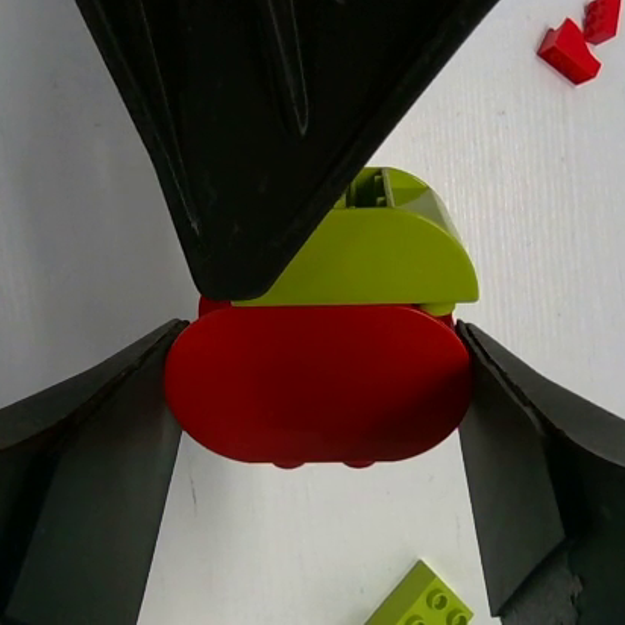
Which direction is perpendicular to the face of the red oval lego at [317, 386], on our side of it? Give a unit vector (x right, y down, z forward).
x=-0.03, y=0.46, z=-0.89
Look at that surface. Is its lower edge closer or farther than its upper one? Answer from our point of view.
farther
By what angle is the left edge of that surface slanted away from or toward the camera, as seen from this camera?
2° away
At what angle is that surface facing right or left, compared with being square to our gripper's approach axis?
1° right
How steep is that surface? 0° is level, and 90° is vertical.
30°
